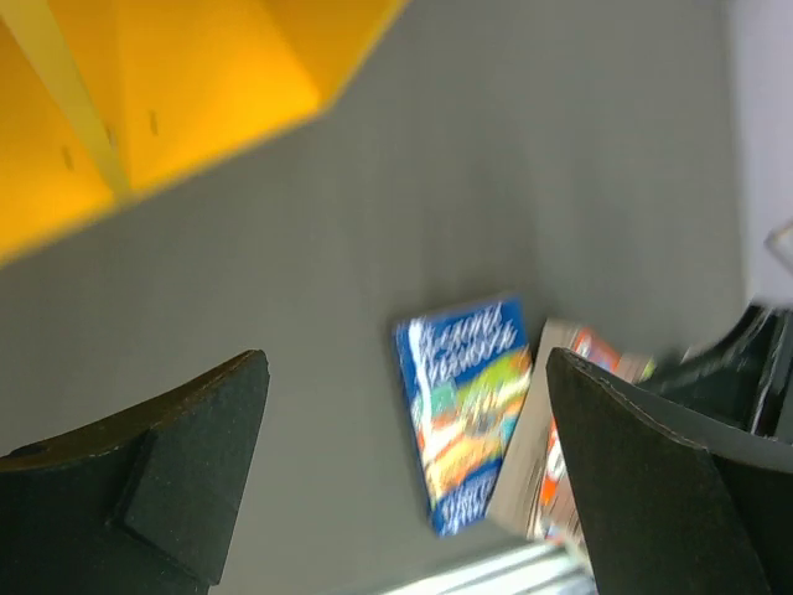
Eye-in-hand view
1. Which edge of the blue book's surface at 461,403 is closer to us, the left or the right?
Left
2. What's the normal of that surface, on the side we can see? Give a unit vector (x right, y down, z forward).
(0.37, -0.01, -0.93)
